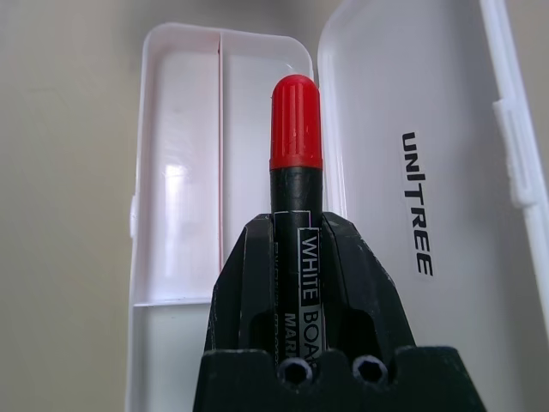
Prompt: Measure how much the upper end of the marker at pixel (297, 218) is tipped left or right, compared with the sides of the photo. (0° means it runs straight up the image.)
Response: 1° left

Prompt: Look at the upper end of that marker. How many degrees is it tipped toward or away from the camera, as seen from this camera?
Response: 9° away

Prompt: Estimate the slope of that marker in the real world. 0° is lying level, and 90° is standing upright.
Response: 3°

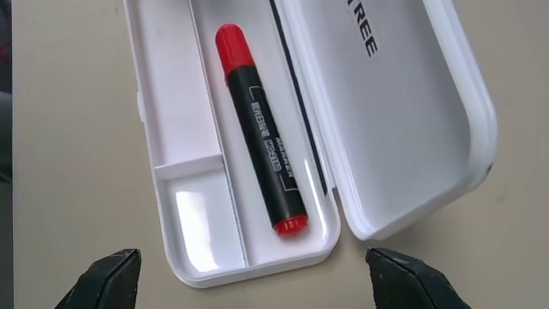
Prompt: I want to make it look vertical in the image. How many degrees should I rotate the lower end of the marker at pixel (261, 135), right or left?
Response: turn it 18° left

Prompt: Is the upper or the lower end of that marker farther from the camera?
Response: upper

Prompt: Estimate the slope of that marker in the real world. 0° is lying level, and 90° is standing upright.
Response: 1°

